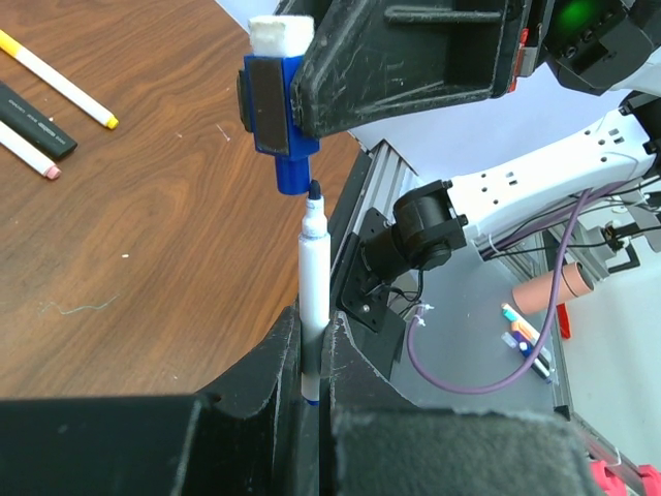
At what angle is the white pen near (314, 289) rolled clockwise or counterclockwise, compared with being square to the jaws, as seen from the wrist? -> 2 degrees clockwise
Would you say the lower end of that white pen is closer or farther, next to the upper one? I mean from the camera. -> Farther
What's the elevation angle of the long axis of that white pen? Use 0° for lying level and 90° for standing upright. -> 44 degrees
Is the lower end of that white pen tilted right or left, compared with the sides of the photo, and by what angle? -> 1 degree left
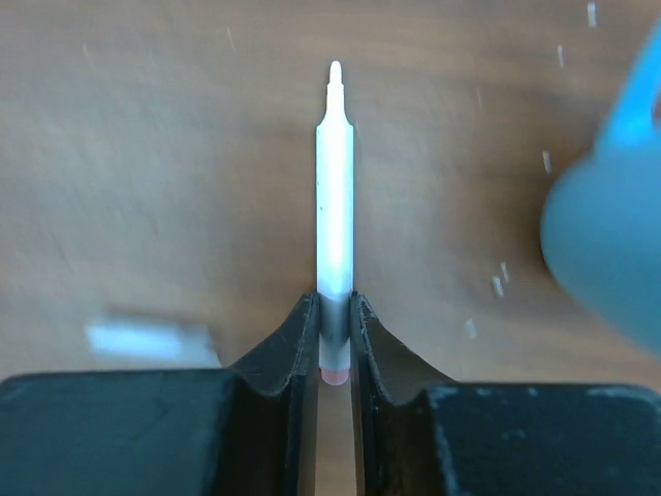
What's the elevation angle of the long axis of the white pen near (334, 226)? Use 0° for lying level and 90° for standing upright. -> 6 degrees
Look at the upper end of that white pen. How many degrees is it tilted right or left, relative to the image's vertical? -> 0 degrees
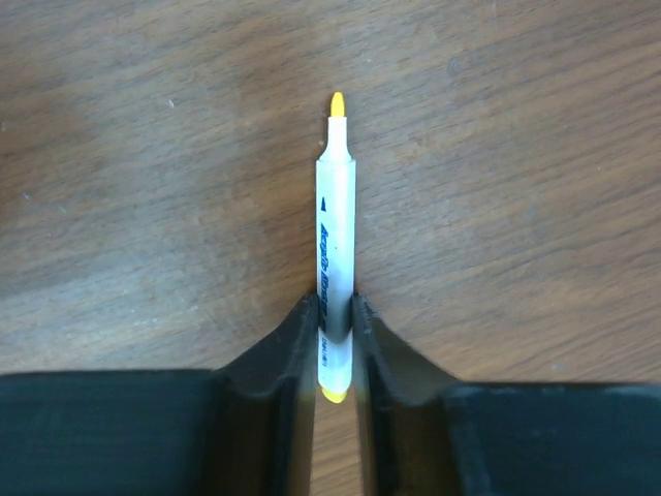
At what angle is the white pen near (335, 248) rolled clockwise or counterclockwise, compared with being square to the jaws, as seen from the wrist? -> 0 degrees
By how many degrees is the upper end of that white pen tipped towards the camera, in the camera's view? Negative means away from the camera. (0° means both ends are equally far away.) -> 21
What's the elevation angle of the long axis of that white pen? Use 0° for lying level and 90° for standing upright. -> 3 degrees
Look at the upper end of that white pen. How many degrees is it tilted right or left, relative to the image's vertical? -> 0 degrees
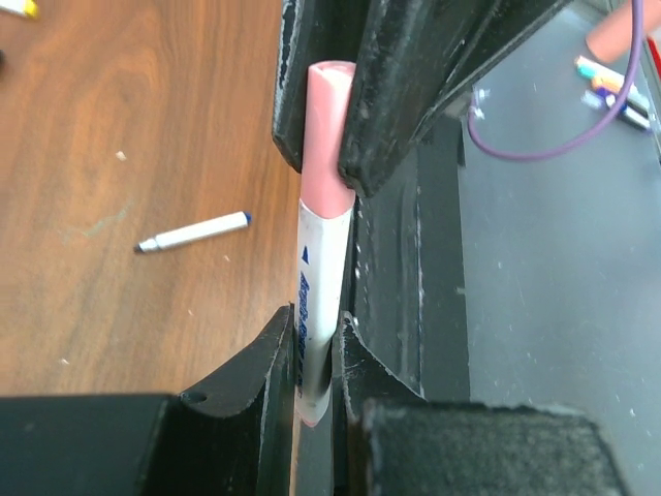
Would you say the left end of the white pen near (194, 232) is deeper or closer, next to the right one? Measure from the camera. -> Closer
